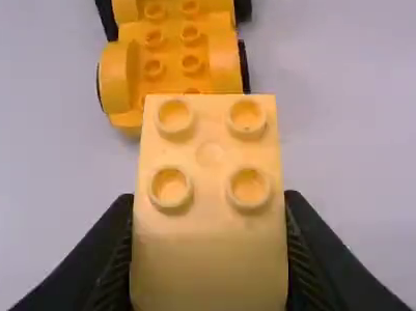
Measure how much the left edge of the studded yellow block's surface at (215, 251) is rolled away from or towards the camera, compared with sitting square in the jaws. Away by 1 degree
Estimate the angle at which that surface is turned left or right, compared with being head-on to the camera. Left by 1 degree
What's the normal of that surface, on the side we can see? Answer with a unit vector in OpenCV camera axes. (-0.04, -0.17, -0.99)
